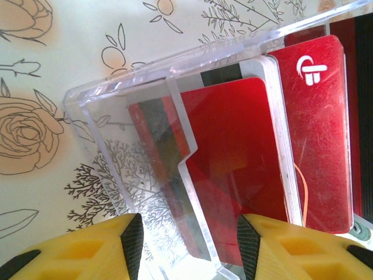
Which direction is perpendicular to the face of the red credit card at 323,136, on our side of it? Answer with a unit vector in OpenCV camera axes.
(-0.24, 0.37, -0.90)
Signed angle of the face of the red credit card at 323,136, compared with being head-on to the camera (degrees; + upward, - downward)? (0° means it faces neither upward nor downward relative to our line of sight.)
-22
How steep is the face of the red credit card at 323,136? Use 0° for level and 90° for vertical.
53°.
